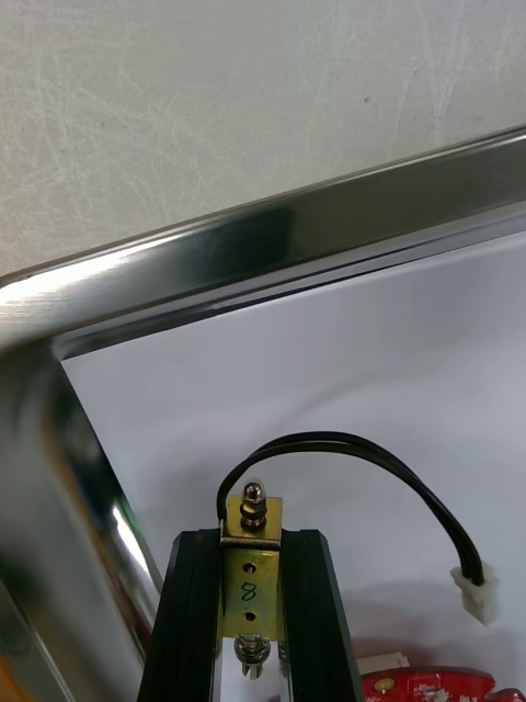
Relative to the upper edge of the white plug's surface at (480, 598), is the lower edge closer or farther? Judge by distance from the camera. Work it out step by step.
Normal (right, down, forward): x=0.09, y=0.30, z=-0.95
Result: Farther.
